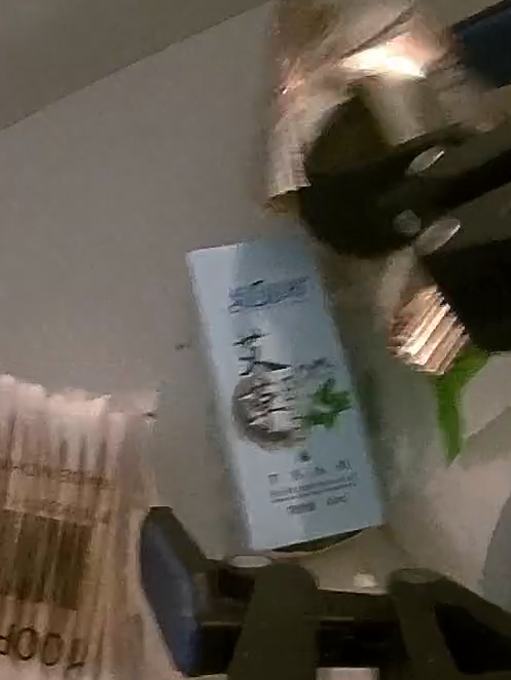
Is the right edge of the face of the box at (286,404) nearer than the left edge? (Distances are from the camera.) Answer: no
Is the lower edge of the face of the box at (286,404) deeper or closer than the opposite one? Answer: closer
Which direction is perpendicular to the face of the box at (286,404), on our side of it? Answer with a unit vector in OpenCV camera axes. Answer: x=0.10, y=-0.33, z=-0.94
